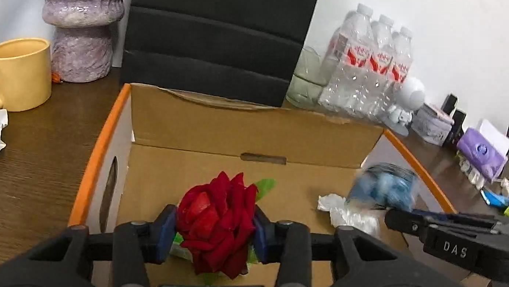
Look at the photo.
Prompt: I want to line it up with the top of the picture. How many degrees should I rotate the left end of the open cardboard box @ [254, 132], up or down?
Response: Turn it down by 7°.

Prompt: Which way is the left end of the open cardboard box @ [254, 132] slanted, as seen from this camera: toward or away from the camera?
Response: Toward.

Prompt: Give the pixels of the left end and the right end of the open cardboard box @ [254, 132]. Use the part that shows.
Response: [127, 116] and [381, 150]

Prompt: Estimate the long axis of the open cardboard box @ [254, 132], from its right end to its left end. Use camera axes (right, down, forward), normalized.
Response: [-0.94, -0.11, -0.34]

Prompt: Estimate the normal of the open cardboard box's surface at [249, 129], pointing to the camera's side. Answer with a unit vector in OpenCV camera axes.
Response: [0.22, 0.57, -0.79]

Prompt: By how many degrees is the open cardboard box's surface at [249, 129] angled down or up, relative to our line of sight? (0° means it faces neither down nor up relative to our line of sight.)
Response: Down by 32°.

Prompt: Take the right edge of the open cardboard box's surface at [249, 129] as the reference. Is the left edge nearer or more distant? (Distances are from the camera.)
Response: Nearer.

